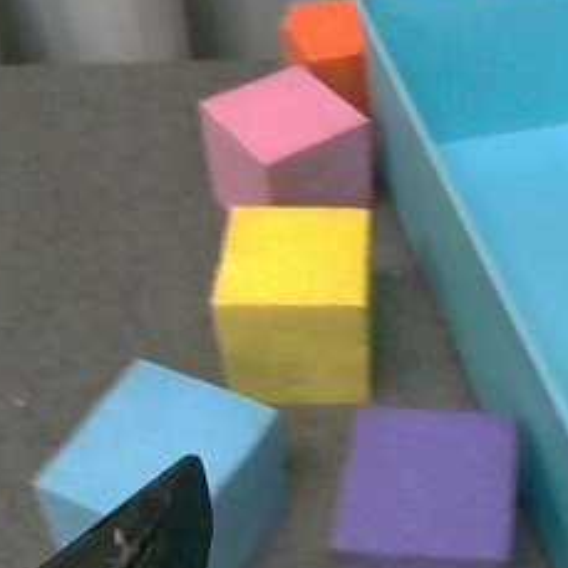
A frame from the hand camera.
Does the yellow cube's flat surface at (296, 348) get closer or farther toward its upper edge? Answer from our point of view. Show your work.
Normal (right, down, forward): x=-0.11, y=0.72, z=-0.69
Result: Closer.
